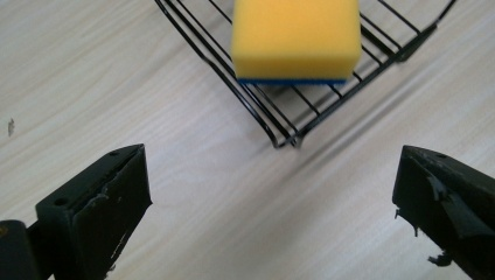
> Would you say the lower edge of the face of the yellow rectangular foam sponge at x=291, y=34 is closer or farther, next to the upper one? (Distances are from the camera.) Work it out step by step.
Normal (right, down, forward): [-0.09, -0.23, -0.97]
Result: Closer
